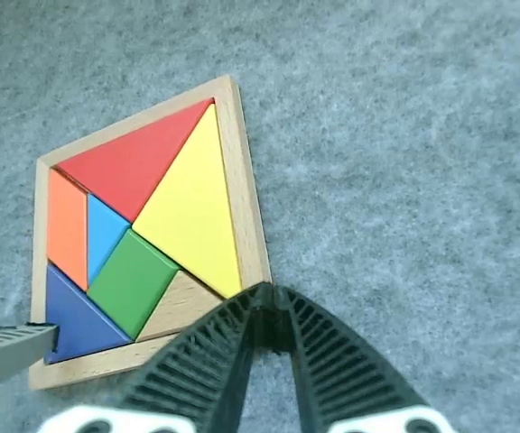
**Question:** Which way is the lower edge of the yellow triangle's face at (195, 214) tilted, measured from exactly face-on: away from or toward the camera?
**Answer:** toward the camera

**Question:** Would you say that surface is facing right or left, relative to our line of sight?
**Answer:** left

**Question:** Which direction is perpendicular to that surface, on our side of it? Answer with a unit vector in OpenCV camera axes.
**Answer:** x=-0.42, y=-0.28, z=-0.87

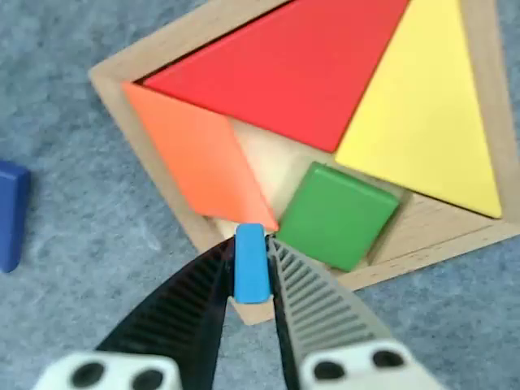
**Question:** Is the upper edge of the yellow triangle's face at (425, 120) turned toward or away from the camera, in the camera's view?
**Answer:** toward the camera

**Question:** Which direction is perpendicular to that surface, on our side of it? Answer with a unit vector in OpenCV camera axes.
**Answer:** x=-0.02, y=0.43, z=-0.90

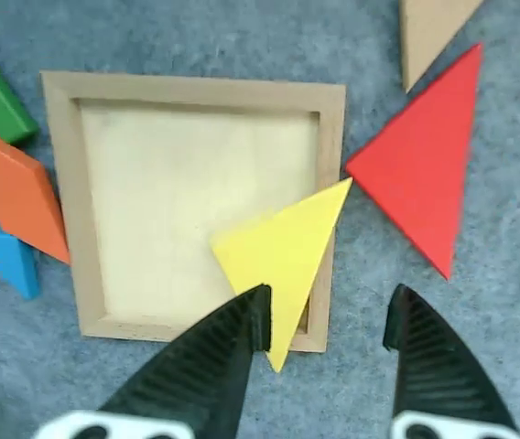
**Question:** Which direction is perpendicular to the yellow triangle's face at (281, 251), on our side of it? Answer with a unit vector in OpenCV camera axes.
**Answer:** x=-0.46, y=0.14, z=-0.88

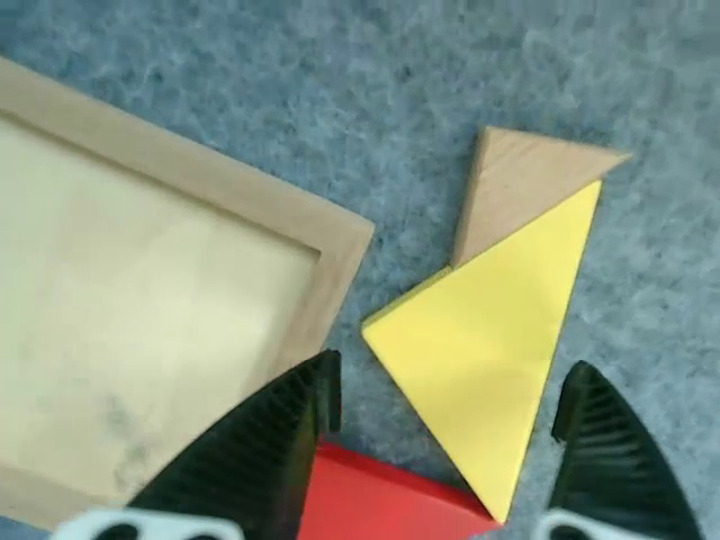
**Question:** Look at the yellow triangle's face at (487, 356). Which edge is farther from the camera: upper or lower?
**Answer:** the lower edge

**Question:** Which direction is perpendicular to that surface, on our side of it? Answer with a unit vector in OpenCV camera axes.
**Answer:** x=-0.02, y=0.25, z=-0.97

